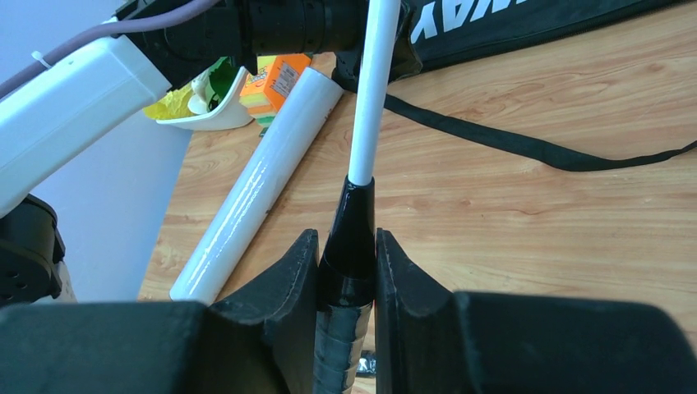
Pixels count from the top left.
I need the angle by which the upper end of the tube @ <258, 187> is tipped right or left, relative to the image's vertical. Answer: 31° right
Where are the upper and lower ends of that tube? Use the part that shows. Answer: <324, 75> and <187, 306>
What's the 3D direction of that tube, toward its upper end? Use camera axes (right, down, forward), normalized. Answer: [0.52, -0.85, -0.06]
